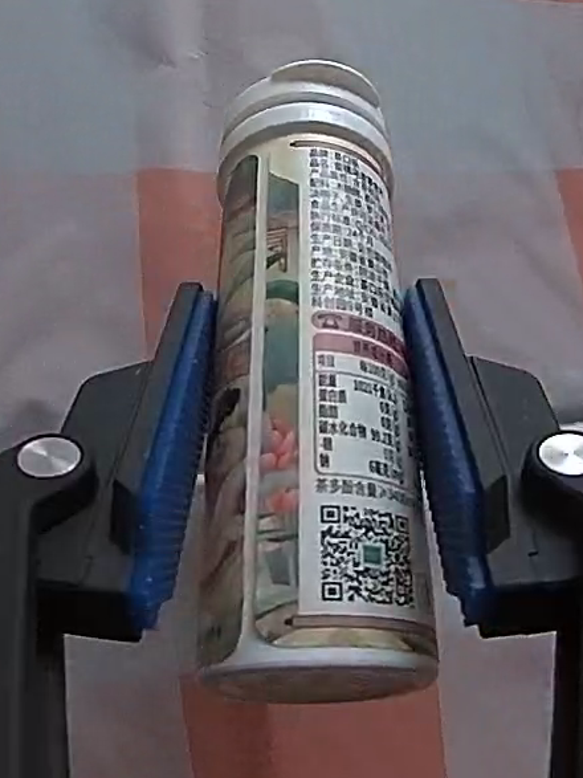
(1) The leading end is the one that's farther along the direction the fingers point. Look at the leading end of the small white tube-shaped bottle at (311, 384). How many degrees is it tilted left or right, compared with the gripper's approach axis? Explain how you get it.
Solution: Ends: upper (307, 61); lower (315, 702)
Axis, lower to upper (right, down, forward): x=0.00, y=-0.88, z=0.47
Fingers: x=0.01, y=-0.59, z=0.81
Result: 0 degrees.
